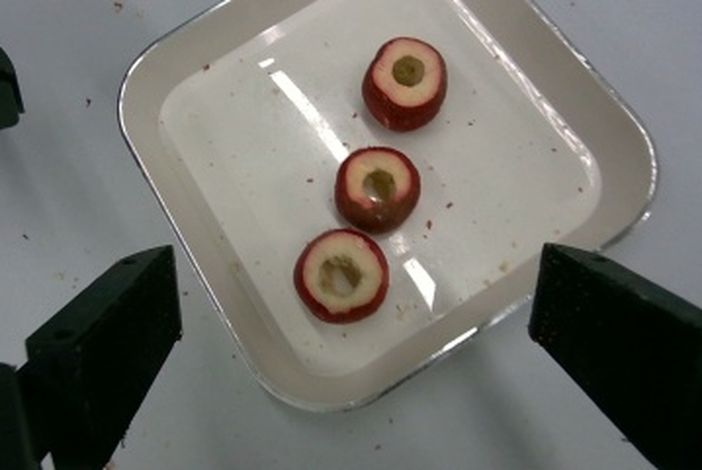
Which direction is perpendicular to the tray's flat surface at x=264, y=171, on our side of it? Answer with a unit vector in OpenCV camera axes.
x=-0.01, y=-0.21, z=-0.98
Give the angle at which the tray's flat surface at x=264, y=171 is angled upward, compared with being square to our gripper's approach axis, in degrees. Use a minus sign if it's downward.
30
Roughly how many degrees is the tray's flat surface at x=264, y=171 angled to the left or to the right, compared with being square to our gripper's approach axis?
left by 6 degrees
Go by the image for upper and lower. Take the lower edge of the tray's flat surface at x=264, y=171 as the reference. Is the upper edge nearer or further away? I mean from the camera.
further away
